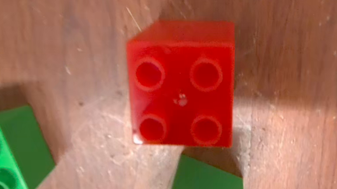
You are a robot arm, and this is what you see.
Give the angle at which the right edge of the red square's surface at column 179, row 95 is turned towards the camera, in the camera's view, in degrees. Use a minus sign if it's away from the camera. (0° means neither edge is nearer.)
8

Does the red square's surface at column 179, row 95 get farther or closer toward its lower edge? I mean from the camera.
farther

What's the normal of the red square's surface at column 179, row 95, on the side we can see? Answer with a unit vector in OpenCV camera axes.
(-0.17, 0.31, -0.94)

